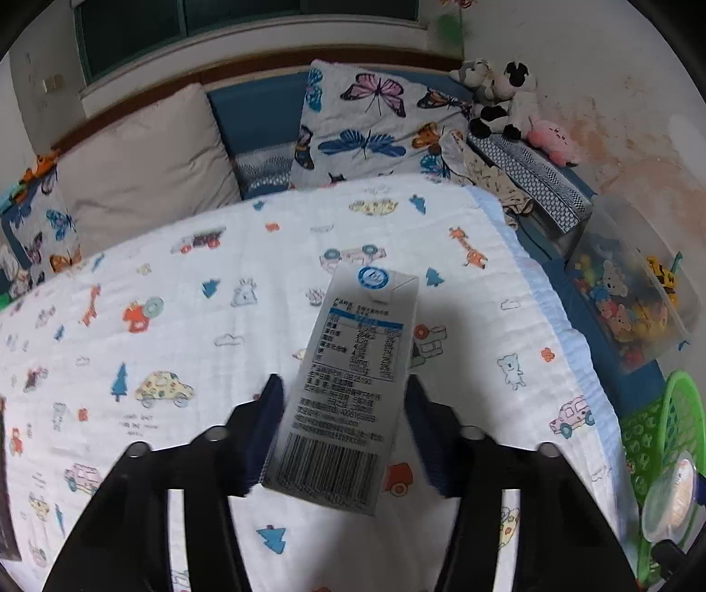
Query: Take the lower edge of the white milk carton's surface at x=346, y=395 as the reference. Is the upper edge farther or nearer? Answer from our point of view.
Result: farther
